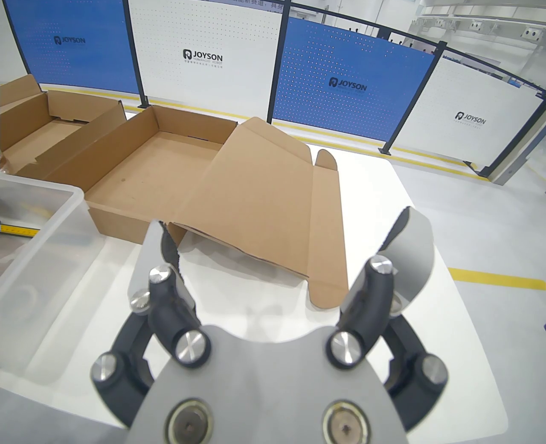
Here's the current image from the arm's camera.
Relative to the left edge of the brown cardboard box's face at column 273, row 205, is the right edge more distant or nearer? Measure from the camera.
more distant
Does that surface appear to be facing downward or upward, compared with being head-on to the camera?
upward
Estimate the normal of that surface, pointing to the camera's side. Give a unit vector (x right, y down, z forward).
[0.43, -0.55, -0.71]
